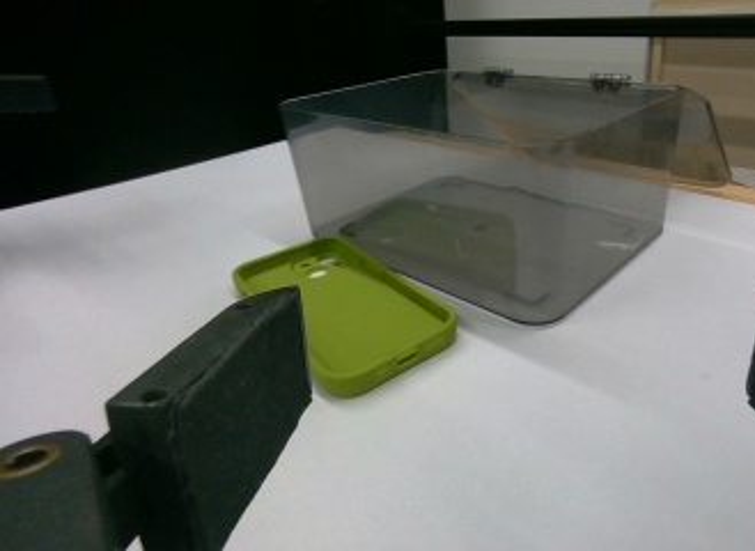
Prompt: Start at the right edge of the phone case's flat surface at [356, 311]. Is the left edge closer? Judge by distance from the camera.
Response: no

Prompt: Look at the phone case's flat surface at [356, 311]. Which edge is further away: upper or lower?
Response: upper

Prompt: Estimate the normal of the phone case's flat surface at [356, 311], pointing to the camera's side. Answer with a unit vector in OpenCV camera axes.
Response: (-0.16, -0.86, -0.49)

